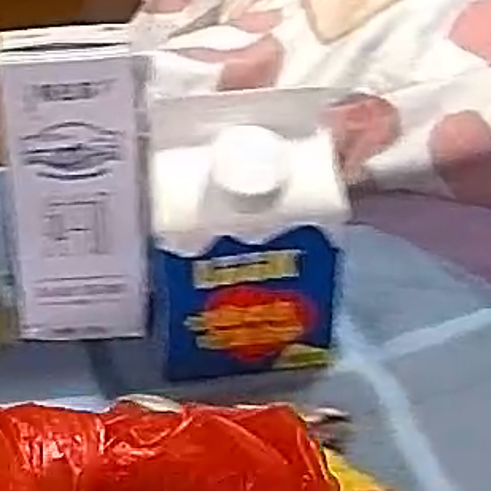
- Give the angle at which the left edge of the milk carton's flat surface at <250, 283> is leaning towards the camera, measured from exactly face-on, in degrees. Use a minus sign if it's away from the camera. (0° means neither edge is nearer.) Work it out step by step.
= Normal (right, down, forward): (0.19, 0.56, -0.81)
Result: 14
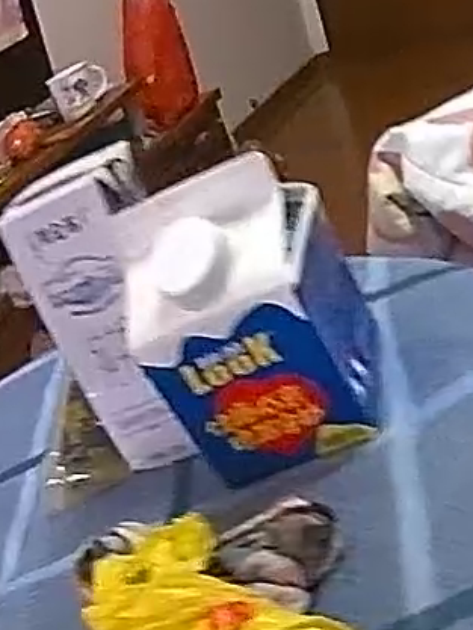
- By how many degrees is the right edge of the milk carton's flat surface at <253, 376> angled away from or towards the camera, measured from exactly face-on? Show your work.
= Normal (right, down, forward): (-0.14, 0.56, -0.82)
Result: Towards by 8°
